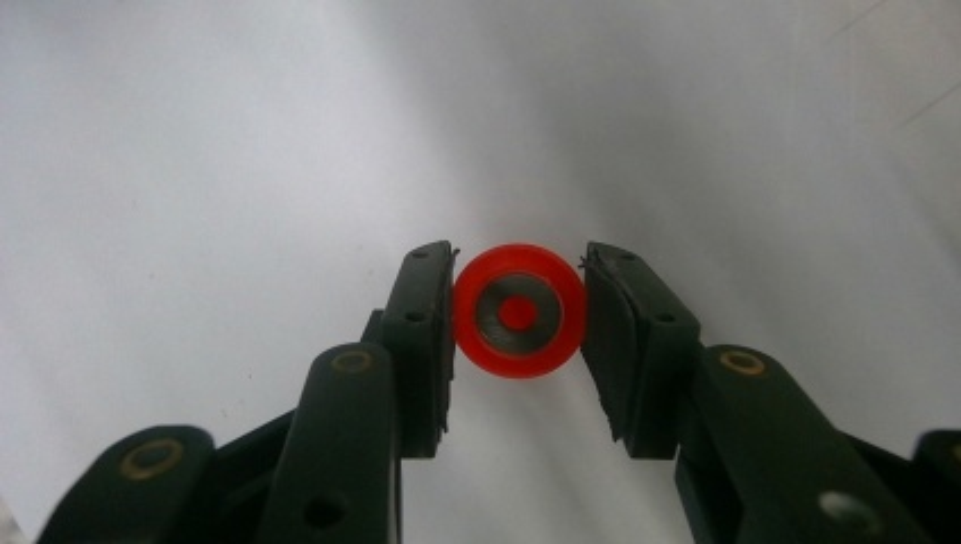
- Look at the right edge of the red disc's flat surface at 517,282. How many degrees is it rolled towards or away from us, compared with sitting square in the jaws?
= towards by 5°
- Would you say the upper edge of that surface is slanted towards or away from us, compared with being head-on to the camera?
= towards
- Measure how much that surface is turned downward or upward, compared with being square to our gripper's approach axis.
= up by 2°
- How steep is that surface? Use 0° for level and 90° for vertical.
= 17°
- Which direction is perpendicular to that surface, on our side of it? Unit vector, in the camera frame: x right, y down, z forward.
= x=-0.07, y=0.26, z=-0.96
